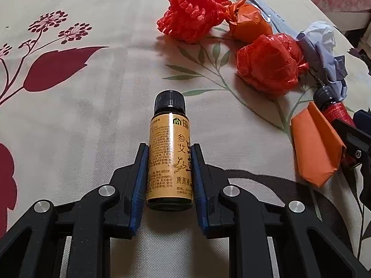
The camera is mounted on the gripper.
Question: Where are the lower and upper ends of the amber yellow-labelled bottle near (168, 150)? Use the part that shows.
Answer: (168, 210) and (169, 90)

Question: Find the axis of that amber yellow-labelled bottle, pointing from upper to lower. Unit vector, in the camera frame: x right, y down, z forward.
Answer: (0.03, 0.88, -0.47)

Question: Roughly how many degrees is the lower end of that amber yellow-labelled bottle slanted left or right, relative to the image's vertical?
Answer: 1° left.

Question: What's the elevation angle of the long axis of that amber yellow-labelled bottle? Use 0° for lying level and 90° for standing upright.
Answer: 0°.

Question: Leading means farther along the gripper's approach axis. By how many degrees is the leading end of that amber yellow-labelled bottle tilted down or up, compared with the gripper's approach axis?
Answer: 35° up.

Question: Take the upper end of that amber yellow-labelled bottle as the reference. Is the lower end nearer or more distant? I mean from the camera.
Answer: Nearer.

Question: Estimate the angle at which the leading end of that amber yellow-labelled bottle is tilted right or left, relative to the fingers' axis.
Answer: 1° right.

